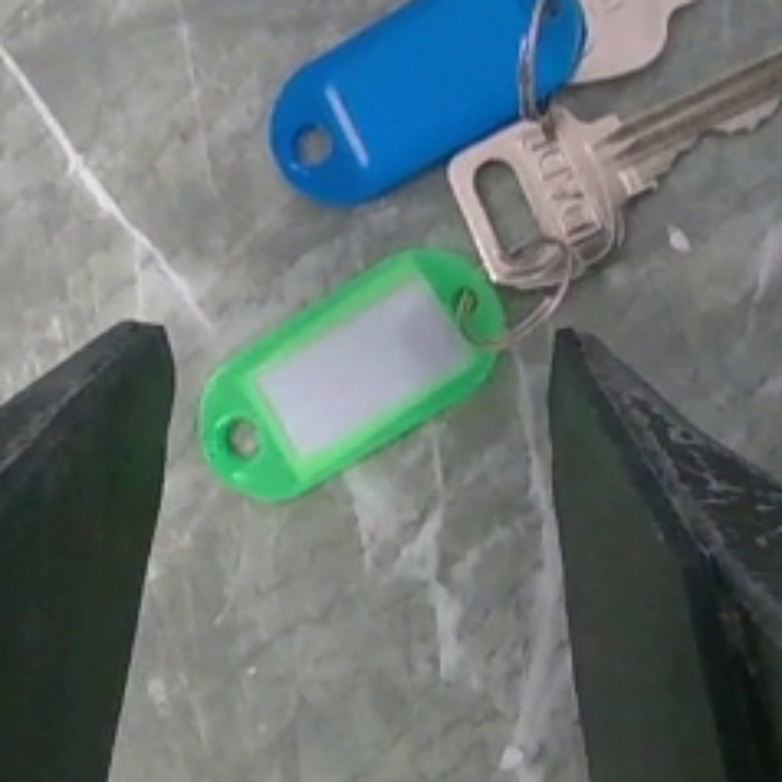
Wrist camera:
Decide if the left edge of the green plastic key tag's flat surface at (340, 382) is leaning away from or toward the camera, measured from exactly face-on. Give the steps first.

Normal (right, down, forward): [-0.30, 0.09, -0.95]
Result: away

